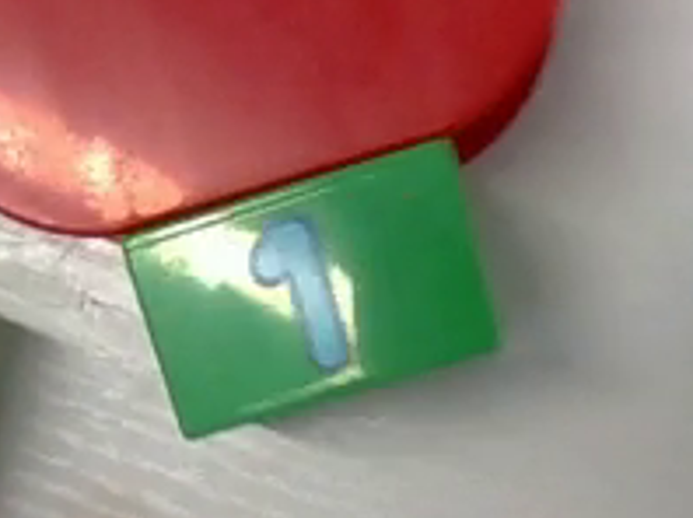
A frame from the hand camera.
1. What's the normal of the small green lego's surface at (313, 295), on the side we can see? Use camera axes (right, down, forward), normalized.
x=-0.09, y=-0.04, z=-1.00
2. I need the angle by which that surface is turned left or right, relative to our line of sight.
7° left
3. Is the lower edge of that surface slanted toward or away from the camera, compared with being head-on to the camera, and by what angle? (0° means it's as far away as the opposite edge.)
1° toward
